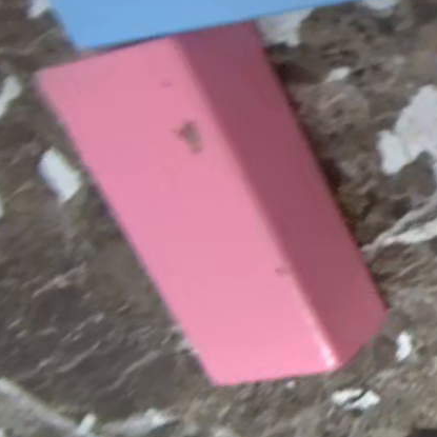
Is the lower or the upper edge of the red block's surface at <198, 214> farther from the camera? Lower.
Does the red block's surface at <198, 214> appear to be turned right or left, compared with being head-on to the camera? Left.
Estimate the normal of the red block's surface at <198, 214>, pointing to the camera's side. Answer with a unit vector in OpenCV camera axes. x=-0.63, y=0.48, z=-0.61
